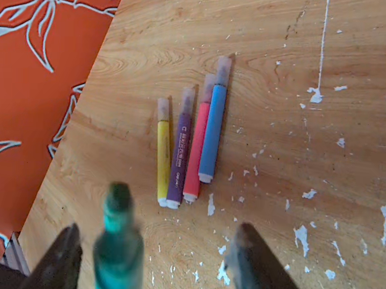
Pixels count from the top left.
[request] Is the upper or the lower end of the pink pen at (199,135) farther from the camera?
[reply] upper
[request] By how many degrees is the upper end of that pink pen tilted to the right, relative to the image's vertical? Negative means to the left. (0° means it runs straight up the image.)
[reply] 10
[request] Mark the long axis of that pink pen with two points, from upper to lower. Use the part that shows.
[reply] (210,73) and (187,202)
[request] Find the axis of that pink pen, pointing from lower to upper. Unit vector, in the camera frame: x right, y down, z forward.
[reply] (0.20, -0.95, 0.24)
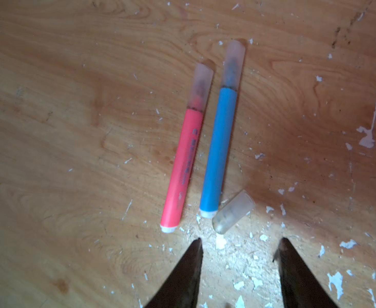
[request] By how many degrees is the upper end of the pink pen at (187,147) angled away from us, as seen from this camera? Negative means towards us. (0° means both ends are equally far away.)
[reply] -5
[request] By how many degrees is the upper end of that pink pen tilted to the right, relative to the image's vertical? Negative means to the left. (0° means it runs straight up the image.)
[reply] 13
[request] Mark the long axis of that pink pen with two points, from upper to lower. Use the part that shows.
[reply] (205,65) and (167,232)
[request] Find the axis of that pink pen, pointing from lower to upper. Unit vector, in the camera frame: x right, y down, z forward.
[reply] (0.22, -0.97, -0.10)
